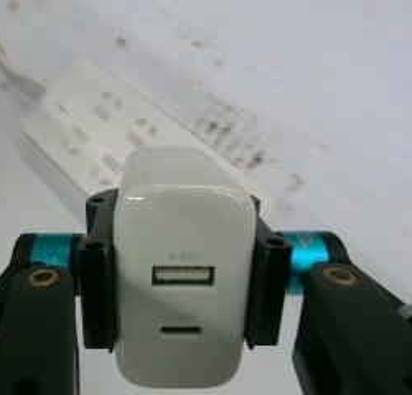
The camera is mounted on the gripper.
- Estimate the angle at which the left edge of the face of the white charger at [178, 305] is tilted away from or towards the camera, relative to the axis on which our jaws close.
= 1 degree away
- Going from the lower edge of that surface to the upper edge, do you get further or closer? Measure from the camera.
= Closer
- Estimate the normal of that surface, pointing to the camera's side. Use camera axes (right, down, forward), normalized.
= x=0.18, y=0.29, z=-0.94
